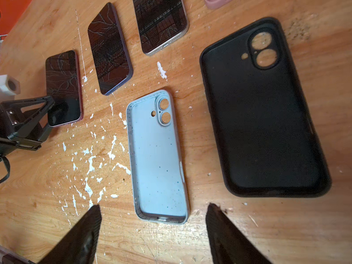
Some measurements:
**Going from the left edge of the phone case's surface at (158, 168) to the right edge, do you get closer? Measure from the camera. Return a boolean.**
True

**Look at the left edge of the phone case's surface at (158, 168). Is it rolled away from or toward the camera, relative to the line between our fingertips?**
Away

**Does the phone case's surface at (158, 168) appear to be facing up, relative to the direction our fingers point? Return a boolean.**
True

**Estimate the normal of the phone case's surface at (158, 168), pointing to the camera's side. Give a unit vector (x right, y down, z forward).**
x=-0.39, y=-0.06, z=-0.92

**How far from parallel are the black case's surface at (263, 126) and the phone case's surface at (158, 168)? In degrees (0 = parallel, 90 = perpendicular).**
2°

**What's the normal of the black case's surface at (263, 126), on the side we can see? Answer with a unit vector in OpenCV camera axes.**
x=-0.42, y=-0.06, z=-0.91

